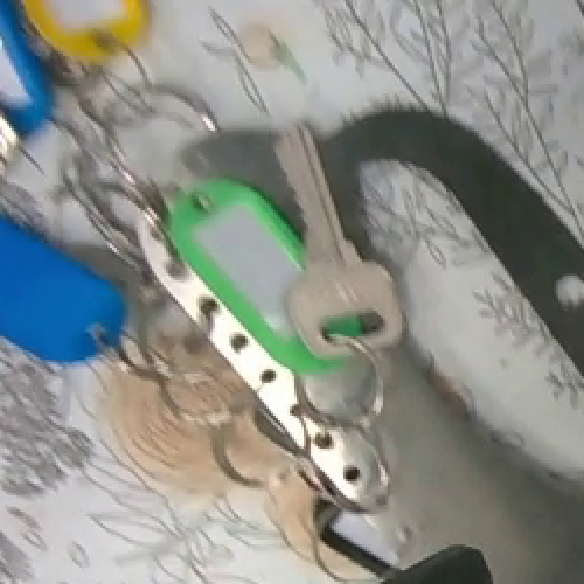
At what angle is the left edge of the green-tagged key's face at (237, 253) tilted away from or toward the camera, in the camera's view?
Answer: 2° away from the camera
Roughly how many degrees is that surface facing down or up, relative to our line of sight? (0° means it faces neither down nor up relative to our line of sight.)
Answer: 2° down
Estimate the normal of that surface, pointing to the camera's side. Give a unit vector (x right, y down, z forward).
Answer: (0.01, 0.07, -1.00)
